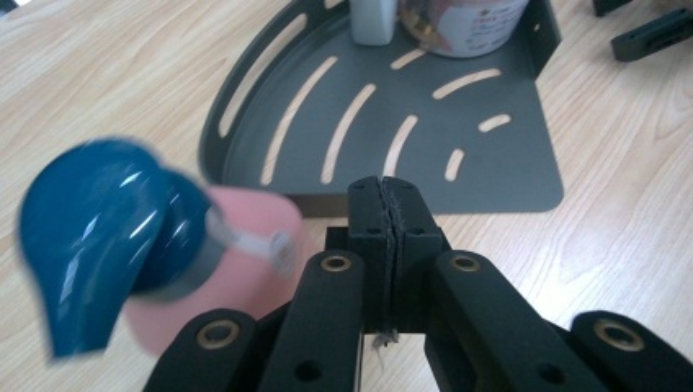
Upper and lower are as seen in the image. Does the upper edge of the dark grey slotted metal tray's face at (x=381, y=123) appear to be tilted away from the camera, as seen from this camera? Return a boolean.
True

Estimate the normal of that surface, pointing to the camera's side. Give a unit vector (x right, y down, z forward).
(-0.03, -0.37, -0.93)

